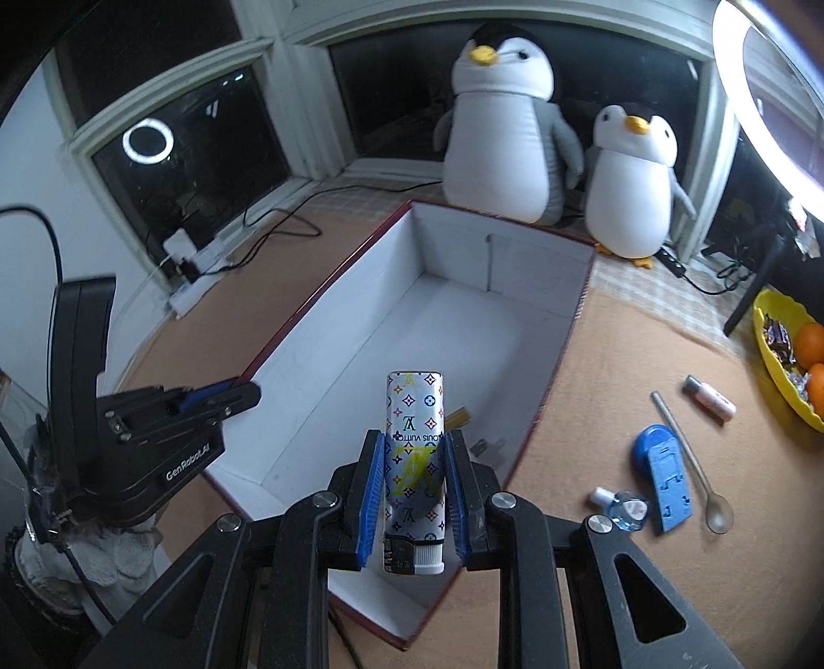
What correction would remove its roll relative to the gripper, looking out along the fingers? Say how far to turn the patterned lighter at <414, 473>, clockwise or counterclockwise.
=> turn it 1 degree CCW
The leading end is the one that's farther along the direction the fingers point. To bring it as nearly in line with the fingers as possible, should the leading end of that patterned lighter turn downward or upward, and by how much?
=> turn it 52 degrees down
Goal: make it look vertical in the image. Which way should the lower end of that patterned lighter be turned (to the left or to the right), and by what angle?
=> turn it 1 degree right
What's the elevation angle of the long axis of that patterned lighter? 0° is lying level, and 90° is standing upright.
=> 11 degrees
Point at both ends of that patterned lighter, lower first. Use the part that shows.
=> <413, 574> and <415, 371>
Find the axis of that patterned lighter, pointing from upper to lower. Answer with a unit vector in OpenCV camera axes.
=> x=-0.02, y=0.89, z=-0.45
